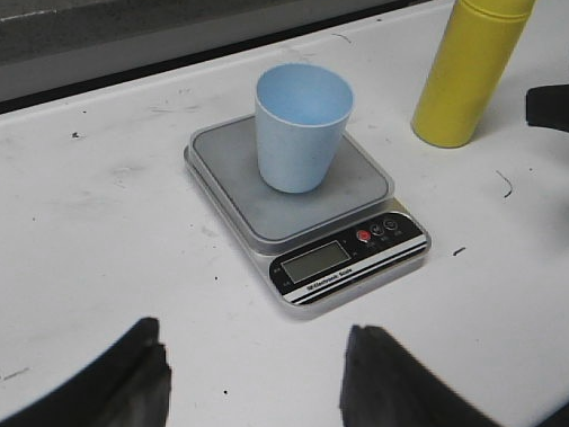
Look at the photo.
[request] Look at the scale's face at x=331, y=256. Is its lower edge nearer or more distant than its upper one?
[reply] Nearer.
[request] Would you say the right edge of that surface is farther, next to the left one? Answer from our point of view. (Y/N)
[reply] Y
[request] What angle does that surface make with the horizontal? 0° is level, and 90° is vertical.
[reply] 7°.
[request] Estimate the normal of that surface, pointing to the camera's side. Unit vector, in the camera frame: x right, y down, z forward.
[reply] [0.16, -0.59, -0.79]
